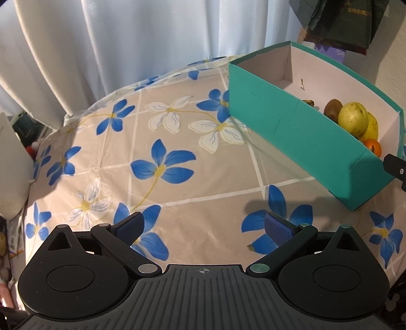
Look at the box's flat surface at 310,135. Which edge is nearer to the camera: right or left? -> the right edge
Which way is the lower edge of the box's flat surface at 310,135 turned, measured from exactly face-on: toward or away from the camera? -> away from the camera
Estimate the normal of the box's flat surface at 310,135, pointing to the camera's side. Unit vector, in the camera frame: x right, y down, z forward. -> [-0.76, 0.59, -0.28]
